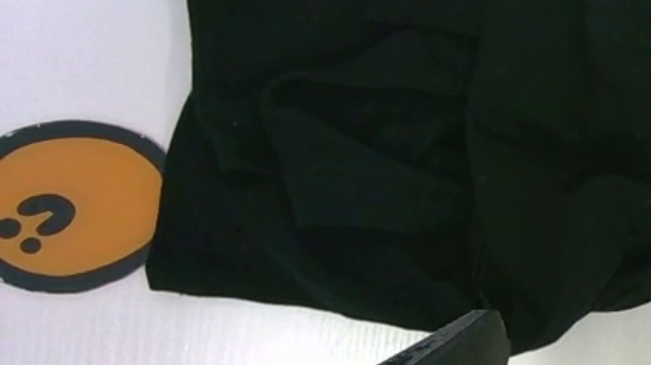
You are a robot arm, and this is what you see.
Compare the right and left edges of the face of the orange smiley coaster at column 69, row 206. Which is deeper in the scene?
Left.
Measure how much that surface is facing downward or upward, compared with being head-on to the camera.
Up by 12°.
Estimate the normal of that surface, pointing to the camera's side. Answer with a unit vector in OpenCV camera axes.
[-0.25, -0.22, -0.94]
